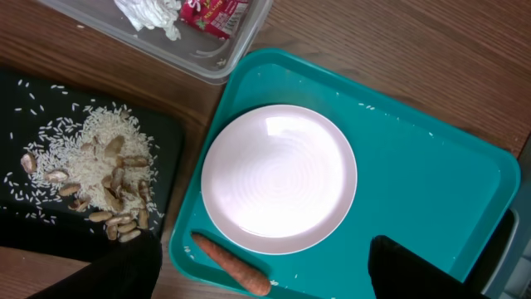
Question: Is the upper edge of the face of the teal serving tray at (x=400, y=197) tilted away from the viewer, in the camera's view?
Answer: No.

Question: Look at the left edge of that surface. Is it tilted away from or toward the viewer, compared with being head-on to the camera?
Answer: Toward the viewer.

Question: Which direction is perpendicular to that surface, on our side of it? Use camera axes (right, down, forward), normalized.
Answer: (0.11, 0.20, -0.97)

